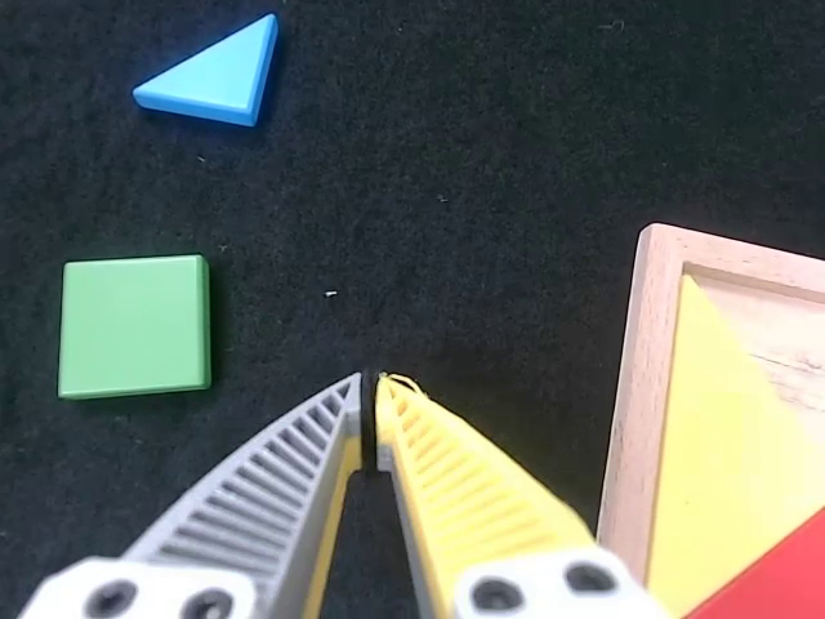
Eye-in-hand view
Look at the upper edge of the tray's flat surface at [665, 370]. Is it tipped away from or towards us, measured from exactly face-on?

Away.

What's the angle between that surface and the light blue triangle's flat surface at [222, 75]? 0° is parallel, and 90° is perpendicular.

2 degrees.

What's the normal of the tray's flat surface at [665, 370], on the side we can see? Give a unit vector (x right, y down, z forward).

[0.06, -0.24, -0.97]

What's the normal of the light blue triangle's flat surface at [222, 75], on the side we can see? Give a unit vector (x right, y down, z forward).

[0.09, -0.26, -0.96]

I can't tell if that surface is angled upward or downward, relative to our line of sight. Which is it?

Up.

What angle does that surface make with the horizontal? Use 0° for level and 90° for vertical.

2 degrees.

